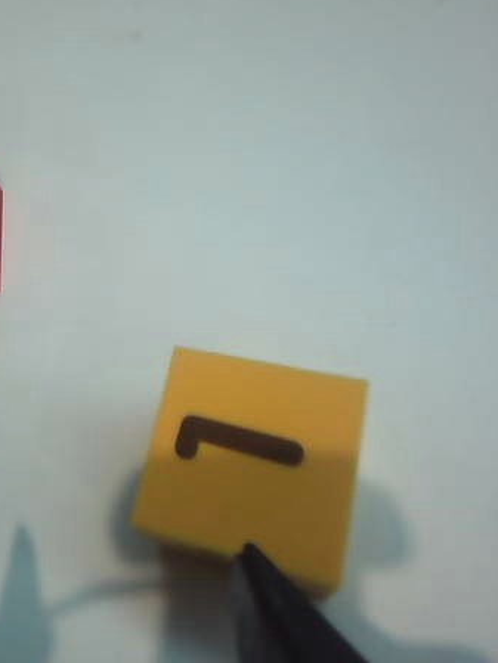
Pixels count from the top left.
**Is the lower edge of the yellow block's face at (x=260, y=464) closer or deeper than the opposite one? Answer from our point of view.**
Closer.

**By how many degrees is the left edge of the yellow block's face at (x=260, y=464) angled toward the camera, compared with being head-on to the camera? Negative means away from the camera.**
-1

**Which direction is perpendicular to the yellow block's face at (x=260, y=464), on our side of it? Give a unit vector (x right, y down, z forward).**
(-0.04, -0.40, -0.92)

